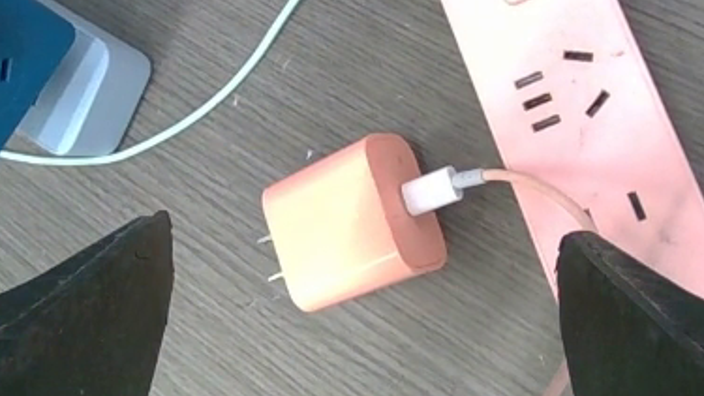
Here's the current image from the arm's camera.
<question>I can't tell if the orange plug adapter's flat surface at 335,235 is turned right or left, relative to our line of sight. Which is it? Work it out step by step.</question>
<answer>Normal (right, down, forward): x=-0.56, y=0.06, z=-0.83
Result: Left.</answer>
